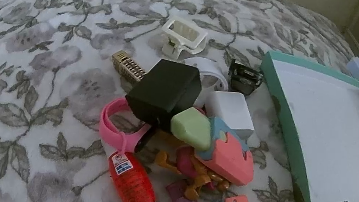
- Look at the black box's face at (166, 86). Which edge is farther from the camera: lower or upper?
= upper
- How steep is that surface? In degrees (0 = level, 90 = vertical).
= 11 deg
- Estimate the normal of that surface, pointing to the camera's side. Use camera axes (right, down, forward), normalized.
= (-0.04, -0.70, -0.72)
